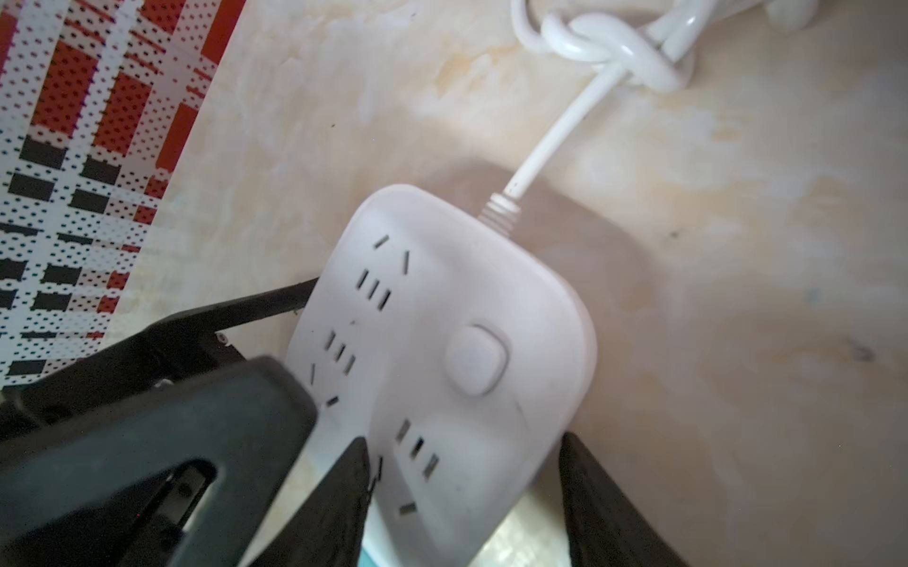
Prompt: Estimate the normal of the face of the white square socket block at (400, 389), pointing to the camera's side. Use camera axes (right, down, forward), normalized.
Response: [-0.49, -0.14, -0.86]

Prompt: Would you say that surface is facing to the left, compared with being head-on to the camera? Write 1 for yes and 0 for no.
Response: 1

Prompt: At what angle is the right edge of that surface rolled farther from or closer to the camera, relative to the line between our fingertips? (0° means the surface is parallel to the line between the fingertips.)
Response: 29 degrees closer

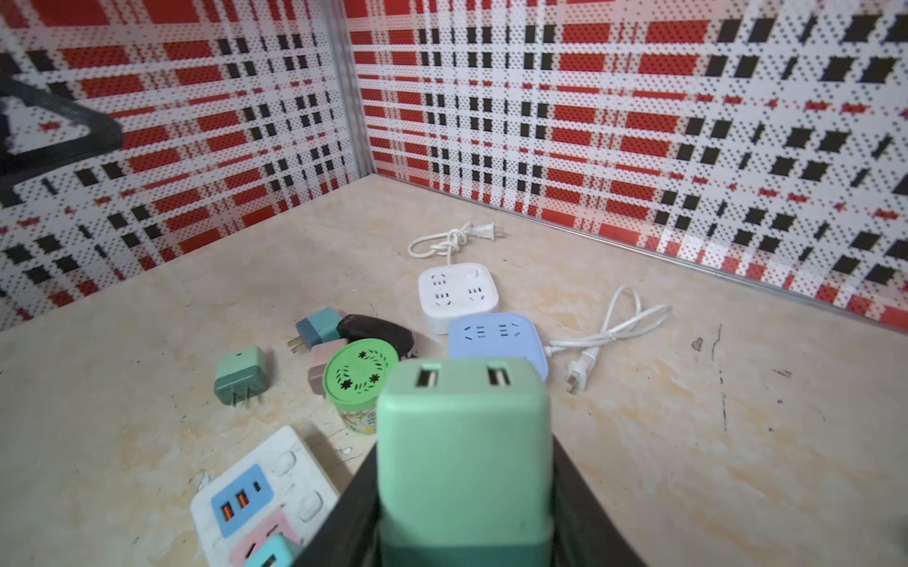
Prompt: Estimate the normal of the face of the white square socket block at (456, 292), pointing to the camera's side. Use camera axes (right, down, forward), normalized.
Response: [-0.05, -0.78, -0.63]

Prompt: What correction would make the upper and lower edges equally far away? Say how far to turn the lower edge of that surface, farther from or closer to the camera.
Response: Turn it 50 degrees farther from the camera

